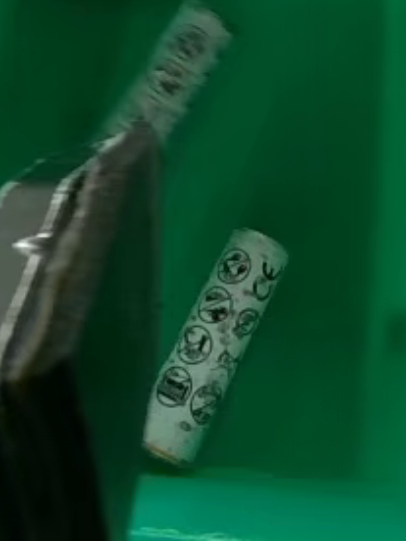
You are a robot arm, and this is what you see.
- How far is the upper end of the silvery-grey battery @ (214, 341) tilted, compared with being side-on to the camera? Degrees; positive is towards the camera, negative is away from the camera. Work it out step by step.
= Ends: upper (263, 234); lower (162, 458)
Axis, lower to upper (right, down, forward): x=0.43, y=-0.89, z=0.14
Result: -4
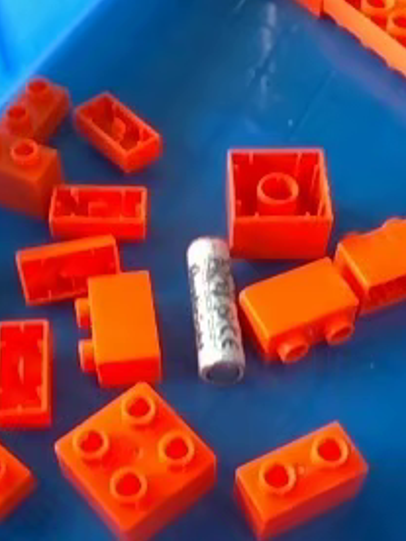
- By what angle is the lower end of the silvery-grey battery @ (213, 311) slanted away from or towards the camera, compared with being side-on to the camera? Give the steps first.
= Ends: lower (222, 384); upper (204, 237)
Axis, upper to lower (right, down, forward): x=0.09, y=0.78, z=-0.62
Result: Towards the camera by 36°
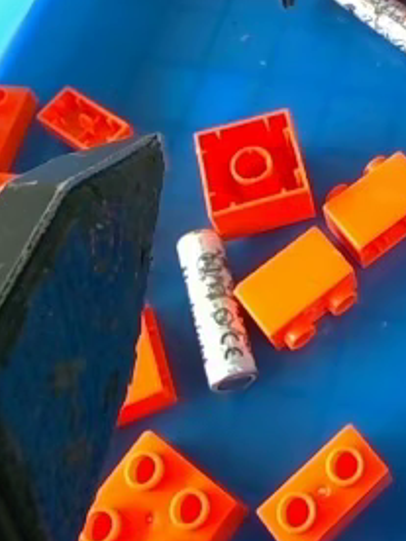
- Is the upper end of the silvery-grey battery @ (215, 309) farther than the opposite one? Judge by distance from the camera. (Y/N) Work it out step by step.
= Ends: upper (195, 230); lower (236, 390)
Axis, lower to upper (right, down, forward): x=-0.23, y=-0.87, z=0.44
Result: Y
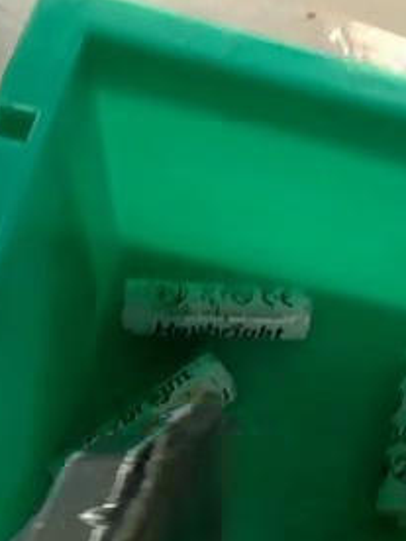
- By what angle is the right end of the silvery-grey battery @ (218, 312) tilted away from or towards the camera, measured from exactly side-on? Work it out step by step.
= Ends: right (310, 316); left (123, 307)
Axis, left to right (right, down, forward): x=1.00, y=0.05, z=-0.06
Result: Towards the camera by 2°
